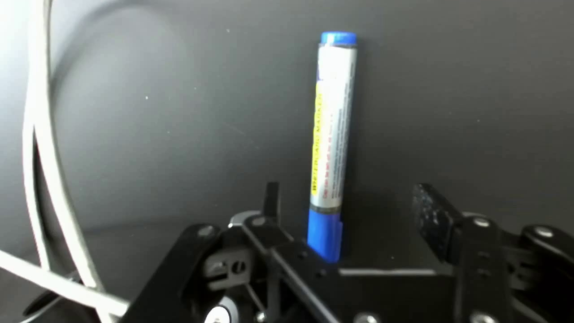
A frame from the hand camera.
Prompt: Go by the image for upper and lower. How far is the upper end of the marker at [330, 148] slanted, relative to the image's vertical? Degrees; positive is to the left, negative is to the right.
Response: -4

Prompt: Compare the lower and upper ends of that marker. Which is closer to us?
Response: upper

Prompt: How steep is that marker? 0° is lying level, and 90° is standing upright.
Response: 0 degrees

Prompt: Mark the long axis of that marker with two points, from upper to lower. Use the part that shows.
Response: [338, 31] and [321, 261]

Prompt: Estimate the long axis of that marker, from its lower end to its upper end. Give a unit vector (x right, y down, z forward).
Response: (0.03, -0.95, -0.31)

